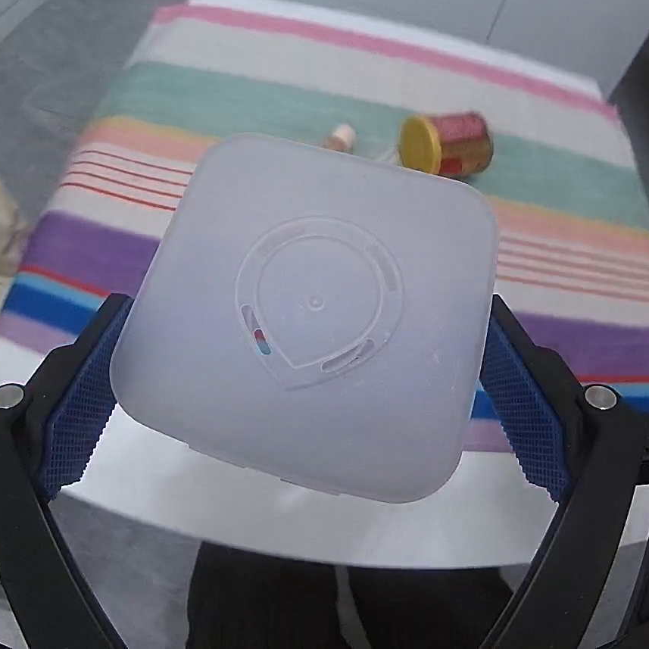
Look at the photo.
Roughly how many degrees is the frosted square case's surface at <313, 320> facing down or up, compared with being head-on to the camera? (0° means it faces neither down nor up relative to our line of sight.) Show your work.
Normal (right, down, forward): (0.03, -0.17, -0.99)
Result: up by 10°
